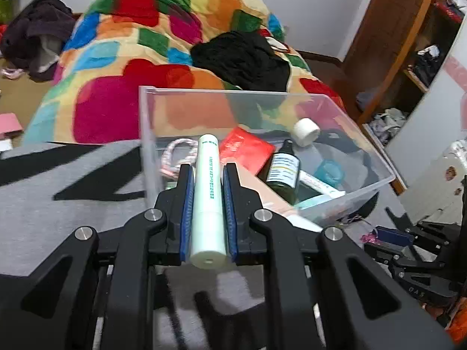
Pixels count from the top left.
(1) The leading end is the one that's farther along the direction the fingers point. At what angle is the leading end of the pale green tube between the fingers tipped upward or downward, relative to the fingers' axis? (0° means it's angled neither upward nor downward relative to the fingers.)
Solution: Upward by 5 degrees.
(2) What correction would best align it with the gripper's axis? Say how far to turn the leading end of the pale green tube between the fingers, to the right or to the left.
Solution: Turn it to the left by 1 degree.
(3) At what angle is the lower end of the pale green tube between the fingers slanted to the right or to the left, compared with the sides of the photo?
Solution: To the left by 1 degree.
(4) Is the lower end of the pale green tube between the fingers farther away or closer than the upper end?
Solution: Closer.
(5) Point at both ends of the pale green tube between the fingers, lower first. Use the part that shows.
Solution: [207, 269] and [209, 134]
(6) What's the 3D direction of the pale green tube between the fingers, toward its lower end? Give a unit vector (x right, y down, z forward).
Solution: (0.09, 0.59, -0.80)
